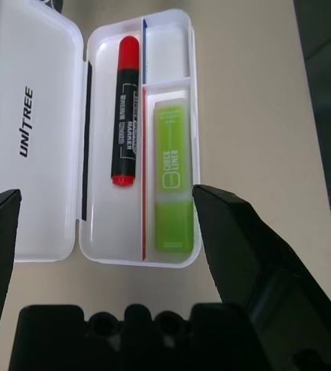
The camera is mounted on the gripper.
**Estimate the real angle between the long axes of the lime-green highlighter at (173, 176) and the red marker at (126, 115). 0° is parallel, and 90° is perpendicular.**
1 deg

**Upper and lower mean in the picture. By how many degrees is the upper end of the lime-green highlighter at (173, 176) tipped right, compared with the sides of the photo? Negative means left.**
-1

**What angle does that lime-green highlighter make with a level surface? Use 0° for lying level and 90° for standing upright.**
1 deg

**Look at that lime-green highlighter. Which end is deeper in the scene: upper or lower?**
The upper end

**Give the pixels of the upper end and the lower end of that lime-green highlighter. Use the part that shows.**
(172, 99) and (174, 252)

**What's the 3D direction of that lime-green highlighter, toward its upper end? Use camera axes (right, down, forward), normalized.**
x=-0.01, y=-0.98, z=0.22

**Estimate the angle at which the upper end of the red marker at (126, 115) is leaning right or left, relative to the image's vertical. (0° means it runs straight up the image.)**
Right by 2 deg

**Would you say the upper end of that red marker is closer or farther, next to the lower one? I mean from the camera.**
Farther

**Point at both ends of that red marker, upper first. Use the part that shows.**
(128, 36) and (123, 186)

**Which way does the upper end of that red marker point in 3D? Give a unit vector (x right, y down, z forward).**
x=0.01, y=-0.98, z=0.22

